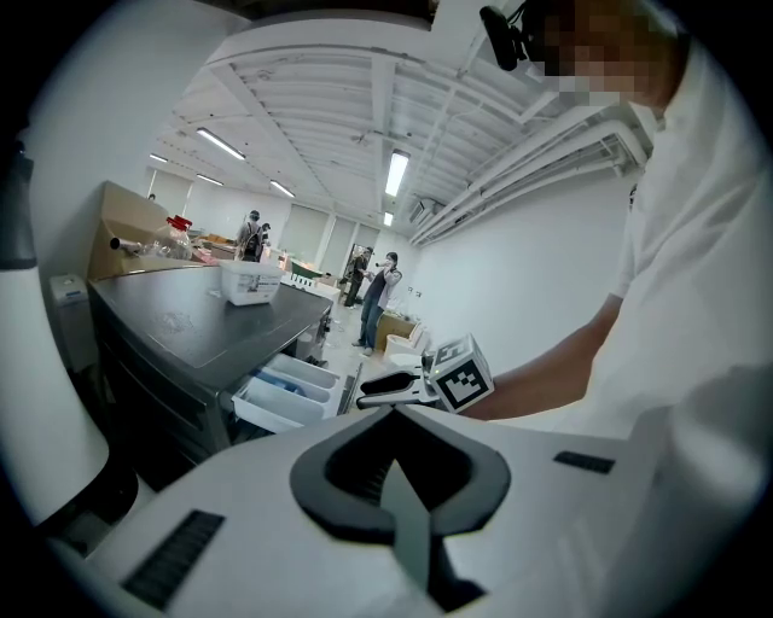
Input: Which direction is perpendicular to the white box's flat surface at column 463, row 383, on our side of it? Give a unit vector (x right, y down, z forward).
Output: (-0.12, 0.07, -0.99)
